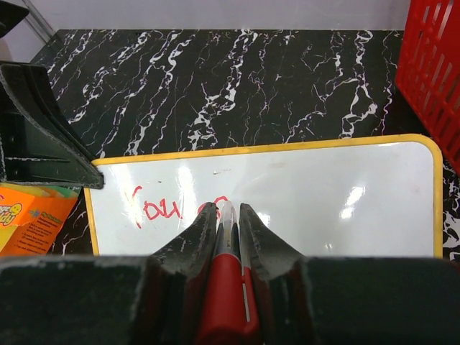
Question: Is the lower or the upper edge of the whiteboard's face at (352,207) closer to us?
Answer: upper

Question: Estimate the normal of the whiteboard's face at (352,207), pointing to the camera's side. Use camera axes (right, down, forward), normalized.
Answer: (-0.20, 0.12, -0.97)

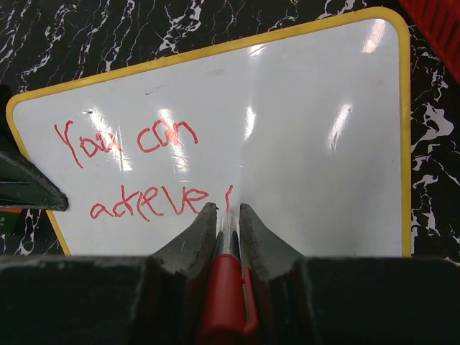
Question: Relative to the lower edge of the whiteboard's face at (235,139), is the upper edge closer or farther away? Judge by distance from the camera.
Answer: closer

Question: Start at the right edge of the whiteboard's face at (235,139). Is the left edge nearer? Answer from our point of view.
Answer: no

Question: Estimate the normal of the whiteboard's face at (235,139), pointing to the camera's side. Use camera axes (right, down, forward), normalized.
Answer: (-0.18, 0.31, -0.93)

